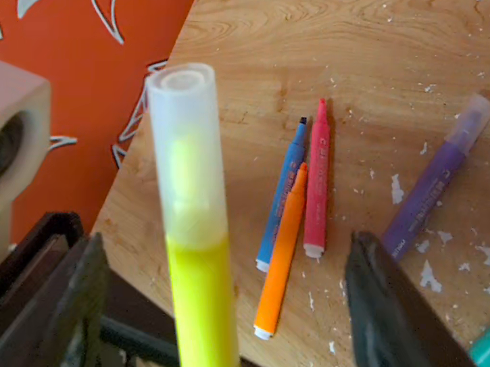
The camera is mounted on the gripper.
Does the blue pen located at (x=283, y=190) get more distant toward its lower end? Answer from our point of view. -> no
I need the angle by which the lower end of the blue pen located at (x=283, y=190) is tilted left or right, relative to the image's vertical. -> 17° left
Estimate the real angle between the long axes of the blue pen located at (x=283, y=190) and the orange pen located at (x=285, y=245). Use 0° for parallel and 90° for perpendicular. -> 4°
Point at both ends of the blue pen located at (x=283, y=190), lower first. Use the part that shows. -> (x=259, y=269) and (x=306, y=118)
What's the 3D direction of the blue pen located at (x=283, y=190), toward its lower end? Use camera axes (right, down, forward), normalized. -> x=-0.37, y=0.92, z=-0.13
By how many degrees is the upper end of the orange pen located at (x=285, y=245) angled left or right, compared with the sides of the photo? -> 14° right
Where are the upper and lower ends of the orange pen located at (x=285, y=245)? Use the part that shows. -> (x=305, y=164) and (x=261, y=338)
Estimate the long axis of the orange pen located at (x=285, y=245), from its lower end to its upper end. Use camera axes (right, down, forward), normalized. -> x=0.32, y=-0.94, z=0.10
